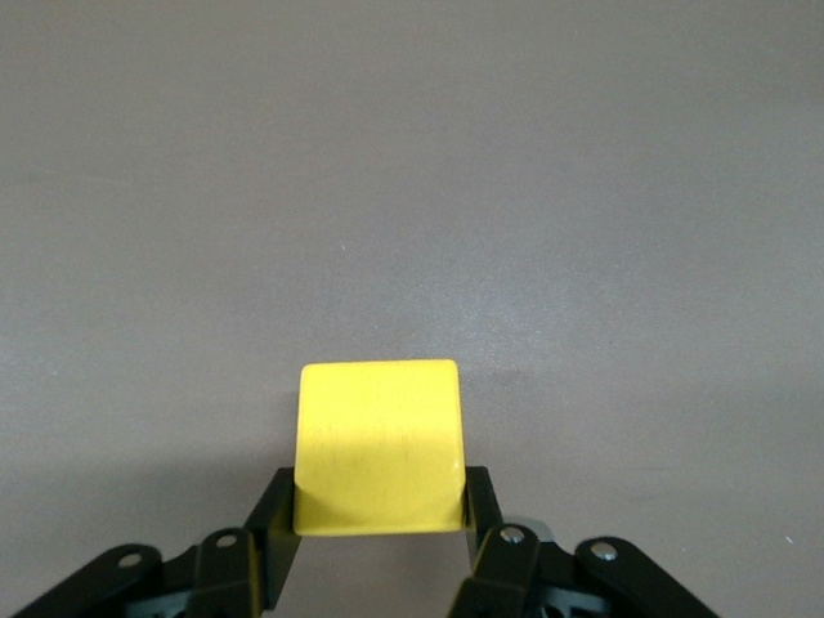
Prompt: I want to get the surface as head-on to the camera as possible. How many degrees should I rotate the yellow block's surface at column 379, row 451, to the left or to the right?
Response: turn it to the right by 5°

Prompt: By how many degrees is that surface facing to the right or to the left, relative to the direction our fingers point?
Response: to the left by 2°

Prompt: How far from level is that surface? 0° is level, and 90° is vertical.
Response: 10°

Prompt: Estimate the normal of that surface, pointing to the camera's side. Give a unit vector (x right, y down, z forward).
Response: [-0.03, -0.35, -0.94]

